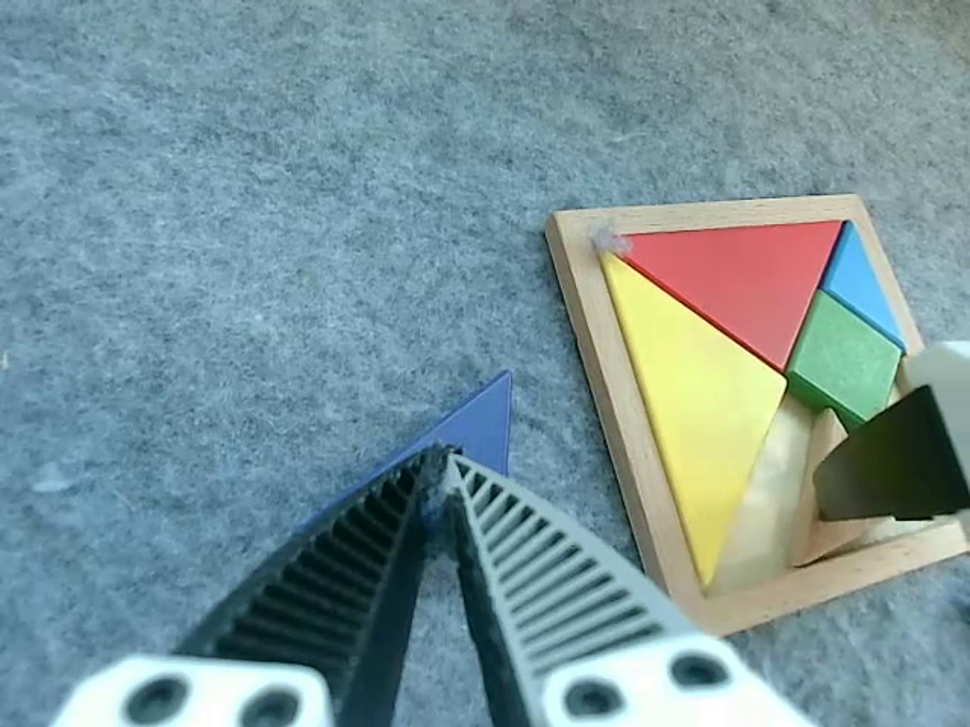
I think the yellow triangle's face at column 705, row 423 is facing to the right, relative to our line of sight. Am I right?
Yes
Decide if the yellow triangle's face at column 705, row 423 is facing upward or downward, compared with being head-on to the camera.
Upward
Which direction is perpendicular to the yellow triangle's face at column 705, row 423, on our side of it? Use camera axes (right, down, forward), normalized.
x=0.27, y=-0.32, z=-0.91
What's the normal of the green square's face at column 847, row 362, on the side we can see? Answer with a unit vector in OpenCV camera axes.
x=0.29, y=-0.40, z=-0.87
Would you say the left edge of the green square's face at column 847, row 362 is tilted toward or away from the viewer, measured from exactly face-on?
Toward the viewer
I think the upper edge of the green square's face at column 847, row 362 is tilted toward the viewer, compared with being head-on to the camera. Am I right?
No
